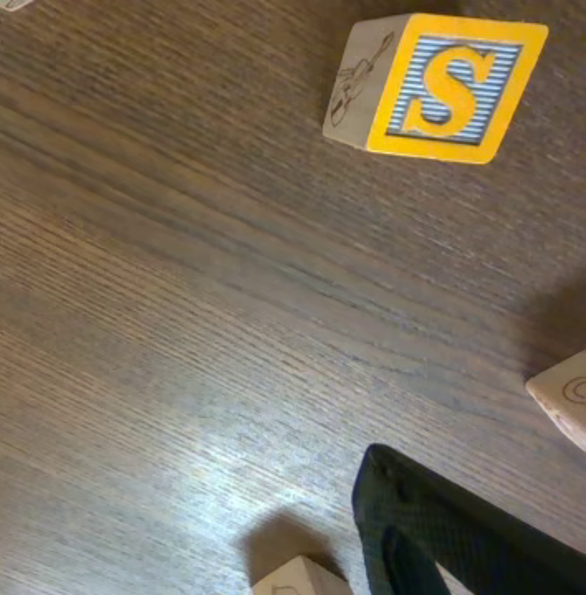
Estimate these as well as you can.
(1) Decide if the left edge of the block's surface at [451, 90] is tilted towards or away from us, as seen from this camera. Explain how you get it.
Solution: Normal (right, down, forward): (0.27, 0.42, -0.87)
Result: towards
